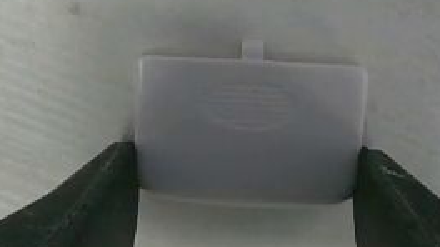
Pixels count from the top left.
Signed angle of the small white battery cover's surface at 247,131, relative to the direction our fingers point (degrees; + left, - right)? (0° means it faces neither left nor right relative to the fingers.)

0

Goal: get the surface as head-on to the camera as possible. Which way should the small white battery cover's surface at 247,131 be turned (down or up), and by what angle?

turn it up by 22°

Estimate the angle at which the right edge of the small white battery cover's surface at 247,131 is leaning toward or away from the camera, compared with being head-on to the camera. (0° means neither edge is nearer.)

0°

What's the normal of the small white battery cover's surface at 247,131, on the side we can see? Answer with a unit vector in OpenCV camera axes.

[-0.04, 0.36, -0.93]

